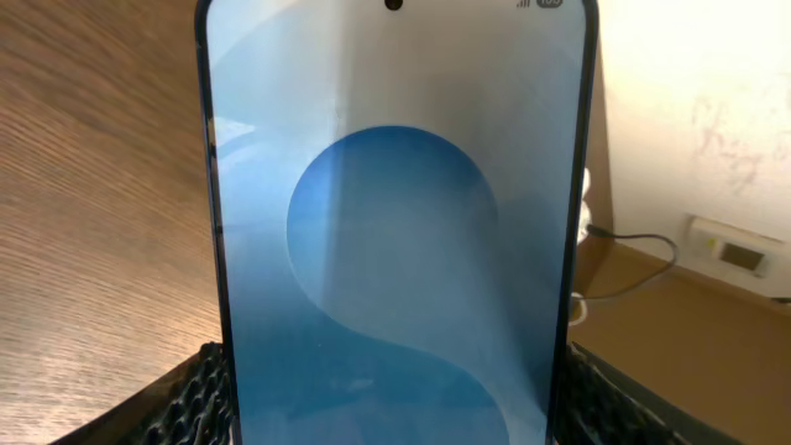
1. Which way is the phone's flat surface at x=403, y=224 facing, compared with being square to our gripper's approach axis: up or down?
Up.
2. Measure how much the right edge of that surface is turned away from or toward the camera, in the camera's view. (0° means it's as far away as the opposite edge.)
Away from the camera by 3°.
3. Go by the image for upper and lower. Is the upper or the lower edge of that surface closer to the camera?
The upper edge.
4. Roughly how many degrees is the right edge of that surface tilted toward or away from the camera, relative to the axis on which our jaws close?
Away from the camera by 2°.
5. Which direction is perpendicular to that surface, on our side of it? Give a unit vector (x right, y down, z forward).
x=0.03, y=0.19, z=-0.98
